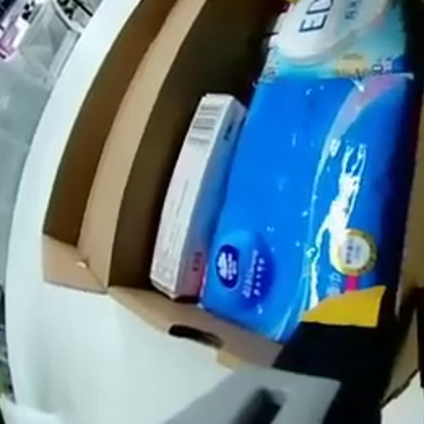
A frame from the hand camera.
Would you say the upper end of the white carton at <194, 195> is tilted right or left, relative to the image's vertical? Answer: Right.
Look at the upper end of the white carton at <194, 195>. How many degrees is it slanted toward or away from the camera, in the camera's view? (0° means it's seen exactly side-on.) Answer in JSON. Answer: {"direction": "away", "degrees": 5}
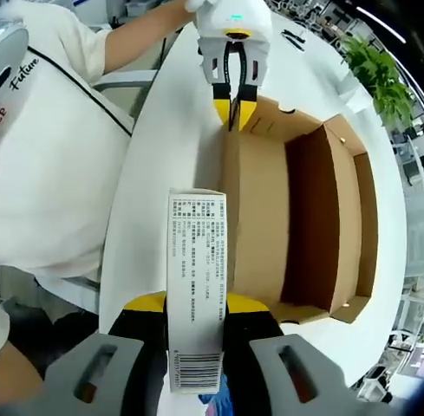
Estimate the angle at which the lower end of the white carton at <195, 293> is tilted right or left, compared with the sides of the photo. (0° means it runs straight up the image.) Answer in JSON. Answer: {"direction": "left", "degrees": 2}
